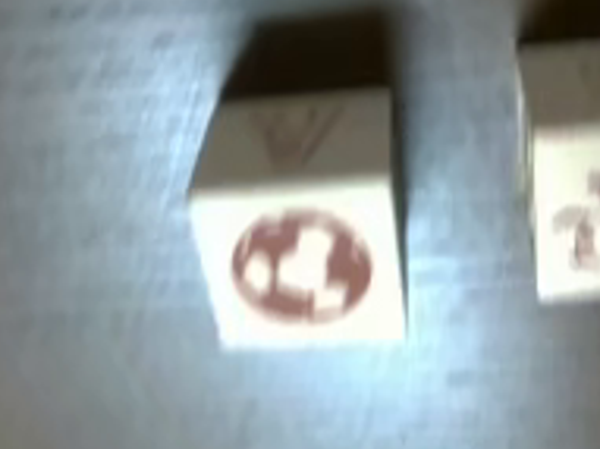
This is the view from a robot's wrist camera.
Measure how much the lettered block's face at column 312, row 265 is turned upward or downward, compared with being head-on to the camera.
Down by 34 degrees
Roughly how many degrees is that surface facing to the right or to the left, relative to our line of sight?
Left by 6 degrees
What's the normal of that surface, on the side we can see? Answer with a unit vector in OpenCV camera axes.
[-0.10, 0.53, -0.84]
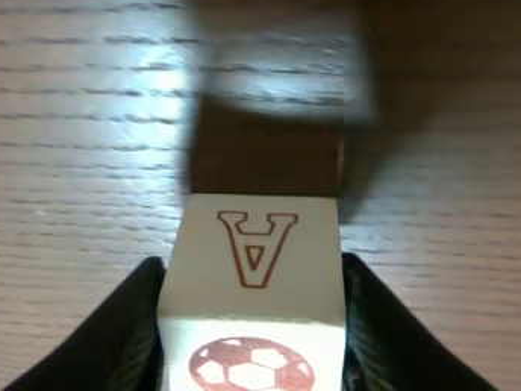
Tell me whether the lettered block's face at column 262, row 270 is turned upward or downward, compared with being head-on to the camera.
Up
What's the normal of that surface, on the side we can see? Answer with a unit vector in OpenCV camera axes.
[-0.03, -0.77, -0.64]
